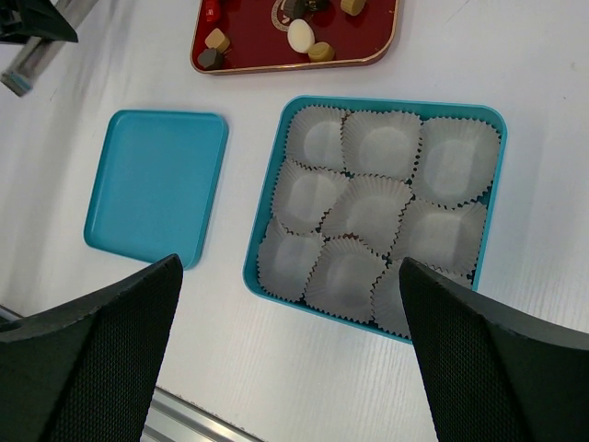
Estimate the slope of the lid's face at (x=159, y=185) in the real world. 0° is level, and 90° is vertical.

0 degrees

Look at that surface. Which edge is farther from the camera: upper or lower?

upper

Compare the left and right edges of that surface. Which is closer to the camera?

right

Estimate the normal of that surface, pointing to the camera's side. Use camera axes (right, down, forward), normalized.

x=-0.38, y=-0.14, z=-0.91

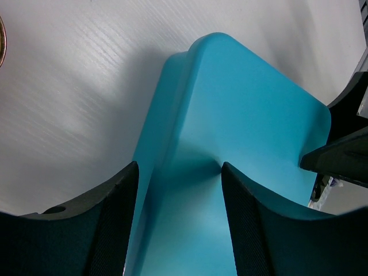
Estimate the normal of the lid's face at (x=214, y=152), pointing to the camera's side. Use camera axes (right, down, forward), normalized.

x=0.54, y=0.15, z=-0.83

